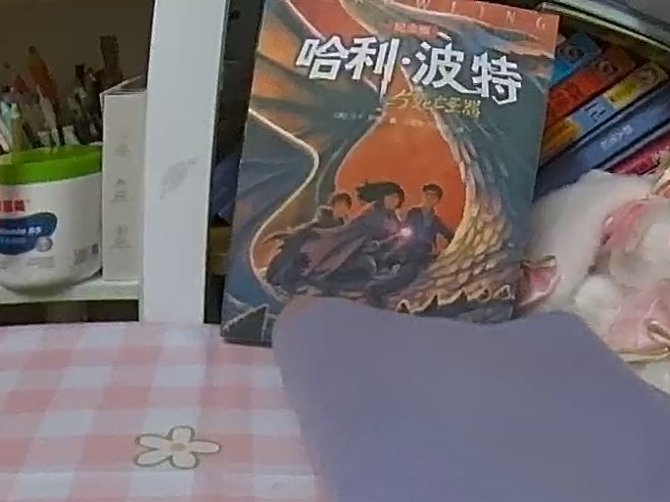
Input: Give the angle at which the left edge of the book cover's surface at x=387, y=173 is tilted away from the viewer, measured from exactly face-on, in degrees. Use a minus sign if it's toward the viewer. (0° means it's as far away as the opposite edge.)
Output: 5
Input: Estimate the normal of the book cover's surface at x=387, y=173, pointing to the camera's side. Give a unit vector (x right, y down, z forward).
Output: (-0.15, -0.02, -0.99)
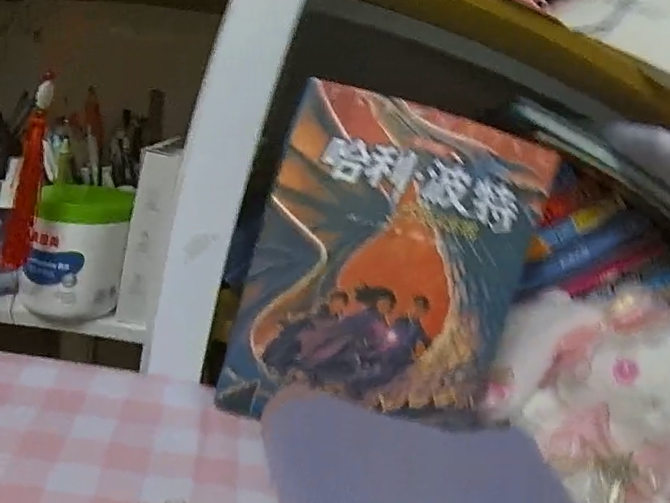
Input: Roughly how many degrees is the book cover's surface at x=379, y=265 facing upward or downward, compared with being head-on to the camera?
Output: Upward by 4 degrees.
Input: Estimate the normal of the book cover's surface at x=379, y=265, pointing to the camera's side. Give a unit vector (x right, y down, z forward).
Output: (-0.08, -0.08, -0.99)
